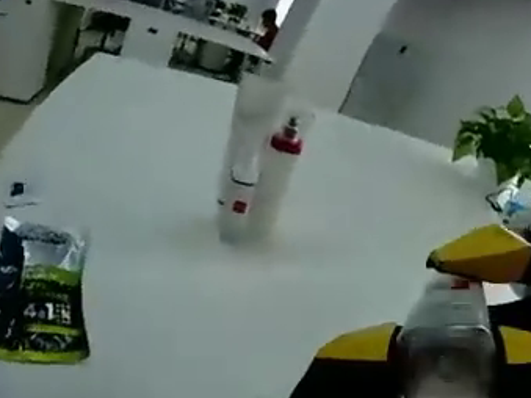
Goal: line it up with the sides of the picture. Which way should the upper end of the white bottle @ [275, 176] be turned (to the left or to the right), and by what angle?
turn it 17° left
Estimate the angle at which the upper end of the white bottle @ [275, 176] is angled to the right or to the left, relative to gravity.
0°
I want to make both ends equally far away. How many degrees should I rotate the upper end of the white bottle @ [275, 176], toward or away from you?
turn it 20° away from me
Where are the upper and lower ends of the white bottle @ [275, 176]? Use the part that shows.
[296, 116] and [258, 238]
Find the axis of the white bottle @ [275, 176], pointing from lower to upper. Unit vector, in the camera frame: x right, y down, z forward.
x=0.27, y=-0.88, z=-0.40
